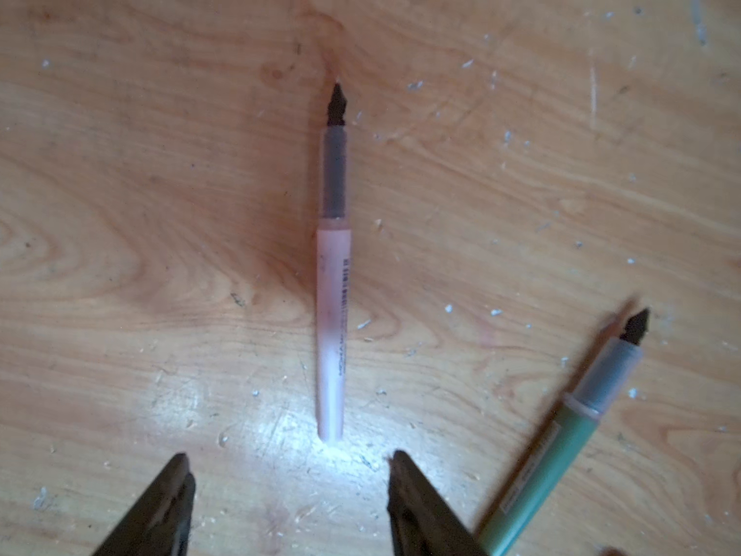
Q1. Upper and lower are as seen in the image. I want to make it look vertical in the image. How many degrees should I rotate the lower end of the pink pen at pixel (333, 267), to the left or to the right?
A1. Turn it right by 1 degree.

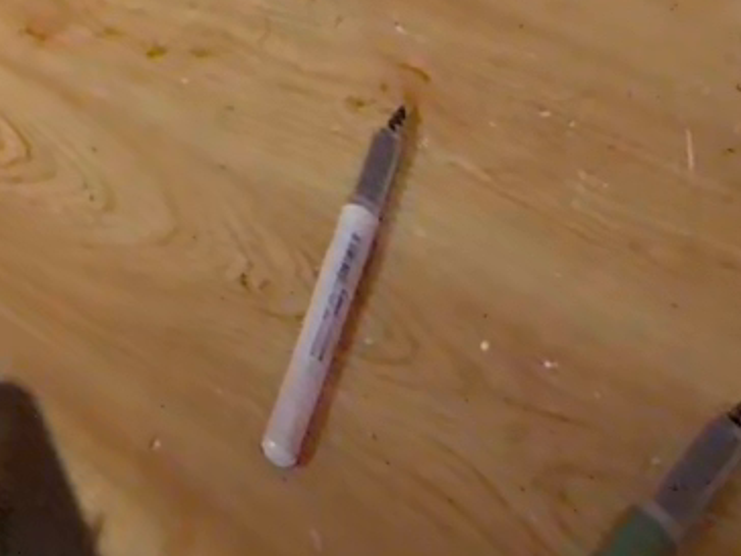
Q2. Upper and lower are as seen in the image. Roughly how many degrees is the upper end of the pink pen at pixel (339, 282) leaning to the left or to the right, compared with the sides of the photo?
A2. Right by 19 degrees.

